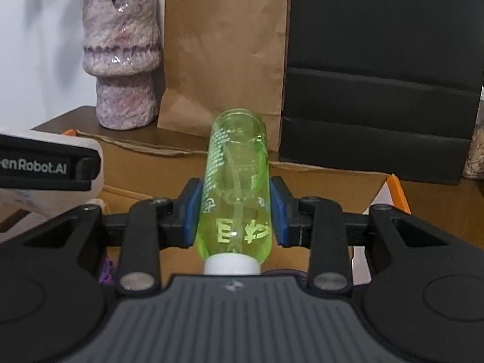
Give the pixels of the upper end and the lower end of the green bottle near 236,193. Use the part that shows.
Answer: 244,109 and 228,276
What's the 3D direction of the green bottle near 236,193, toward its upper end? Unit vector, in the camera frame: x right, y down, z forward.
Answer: (0.06, -0.74, 0.66)
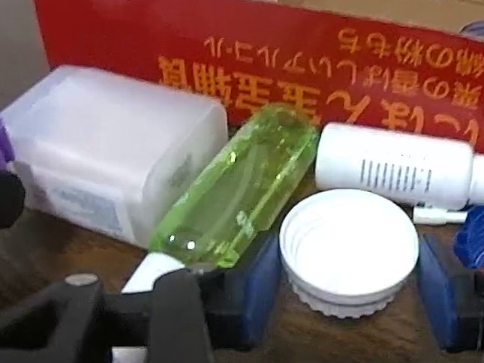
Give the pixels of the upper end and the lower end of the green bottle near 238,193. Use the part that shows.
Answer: 303,113 and 175,273
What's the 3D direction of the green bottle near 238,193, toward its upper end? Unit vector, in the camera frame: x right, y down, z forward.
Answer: (0.50, -0.61, 0.61)
